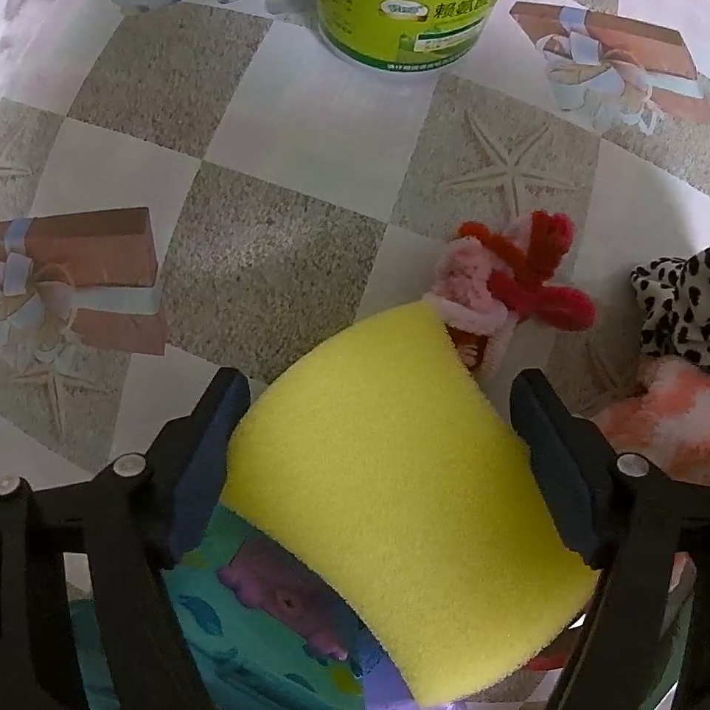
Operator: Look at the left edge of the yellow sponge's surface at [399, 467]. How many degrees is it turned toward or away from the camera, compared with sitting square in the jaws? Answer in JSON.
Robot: {"direction": "toward", "degrees": 3}
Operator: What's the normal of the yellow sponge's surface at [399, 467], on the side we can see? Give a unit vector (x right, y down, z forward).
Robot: x=0.02, y=-0.32, z=-0.95
